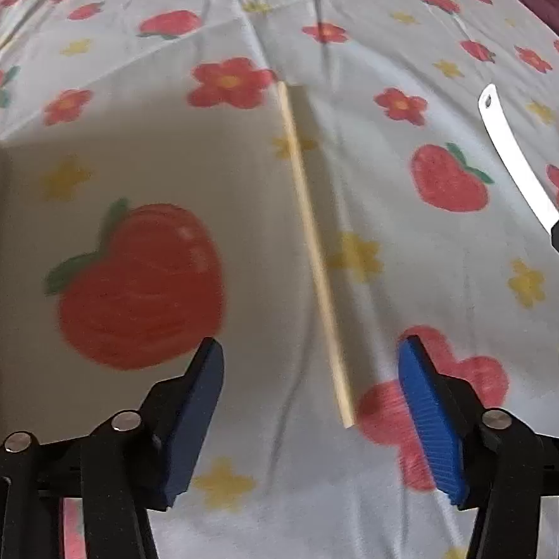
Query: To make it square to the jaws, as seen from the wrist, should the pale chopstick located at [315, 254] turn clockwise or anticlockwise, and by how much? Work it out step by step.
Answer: Ends: upper [281, 81]; lower [350, 426]
Axis, lower to upper (right, down, forward): [-0.14, -0.91, 0.40]
Fingers: [0.07, -0.34, 0.94]
Result: turn it clockwise by 13°
